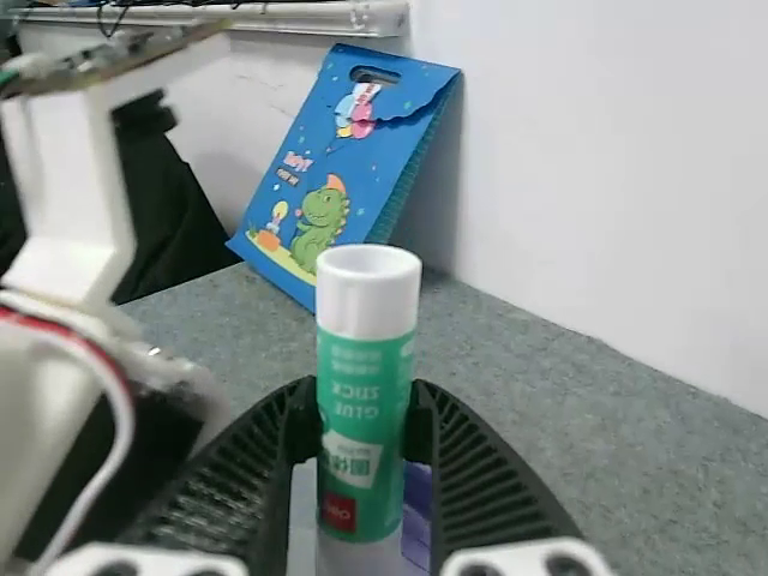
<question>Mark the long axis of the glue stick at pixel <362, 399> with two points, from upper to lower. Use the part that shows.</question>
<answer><369, 245> and <354, 575></answer>
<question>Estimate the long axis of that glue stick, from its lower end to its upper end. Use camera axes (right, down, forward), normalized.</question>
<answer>x=0.05, y=-0.94, z=-0.33</answer>
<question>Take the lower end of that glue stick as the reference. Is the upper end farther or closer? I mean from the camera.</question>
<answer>Closer</answer>
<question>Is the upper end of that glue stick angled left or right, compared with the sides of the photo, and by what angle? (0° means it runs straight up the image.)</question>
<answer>3 deg right</answer>
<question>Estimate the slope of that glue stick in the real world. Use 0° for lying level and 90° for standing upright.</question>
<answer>78 deg</answer>
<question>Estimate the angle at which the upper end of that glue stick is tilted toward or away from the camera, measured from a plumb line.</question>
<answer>10 deg away from the camera</answer>
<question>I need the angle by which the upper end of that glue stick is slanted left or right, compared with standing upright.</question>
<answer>7 deg right</answer>
